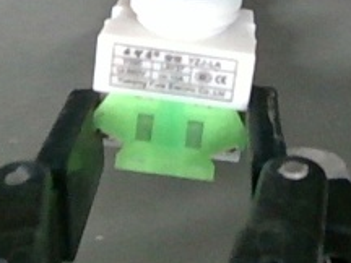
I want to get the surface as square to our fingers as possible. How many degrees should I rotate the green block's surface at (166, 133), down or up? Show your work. Normal (right, down, forward): [-0.10, 0.49, -0.87]
Fingers: [0.06, -0.41, 0.91]
Result: Turn it 5° up
